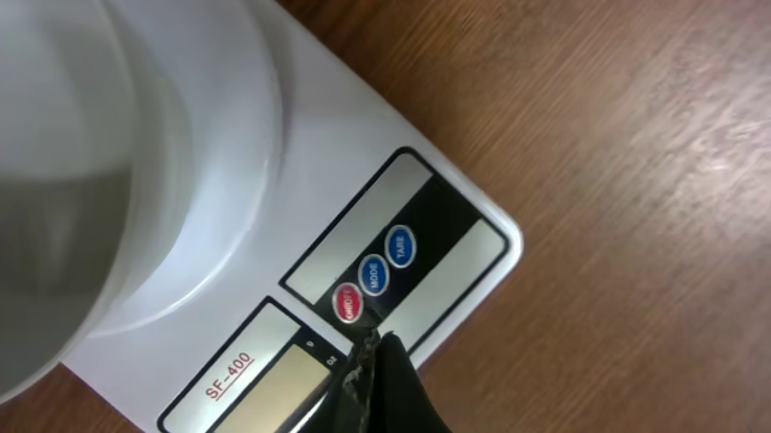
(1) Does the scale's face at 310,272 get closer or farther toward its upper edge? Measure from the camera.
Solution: Closer.
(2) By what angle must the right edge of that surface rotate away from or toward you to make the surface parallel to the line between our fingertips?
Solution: Turn it 3° toward me.
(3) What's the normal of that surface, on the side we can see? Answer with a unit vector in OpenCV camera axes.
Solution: [0.05, 0.13, -0.99]
